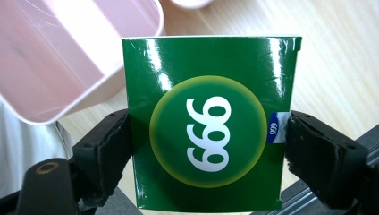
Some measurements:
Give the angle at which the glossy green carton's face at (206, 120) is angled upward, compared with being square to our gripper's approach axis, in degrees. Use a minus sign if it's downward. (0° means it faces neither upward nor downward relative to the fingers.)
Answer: 5
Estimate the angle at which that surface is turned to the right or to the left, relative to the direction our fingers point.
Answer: Left by 3°
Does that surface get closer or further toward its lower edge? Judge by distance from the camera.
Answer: Further
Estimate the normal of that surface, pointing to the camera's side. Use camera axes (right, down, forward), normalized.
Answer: [-0.04, 0.22, -0.97]
